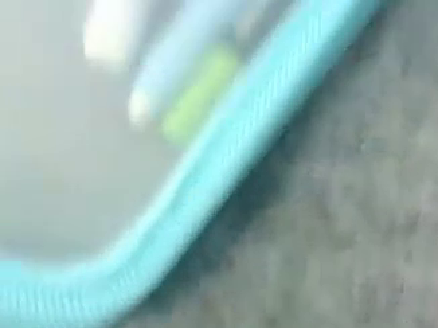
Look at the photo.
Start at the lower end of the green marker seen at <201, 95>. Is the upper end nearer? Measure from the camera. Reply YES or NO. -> NO
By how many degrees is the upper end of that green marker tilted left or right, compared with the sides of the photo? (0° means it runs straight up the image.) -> 34° right.
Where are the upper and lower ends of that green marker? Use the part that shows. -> <232, 47> and <169, 142>
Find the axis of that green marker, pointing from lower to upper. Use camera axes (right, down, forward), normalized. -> (0.51, -0.80, 0.32)
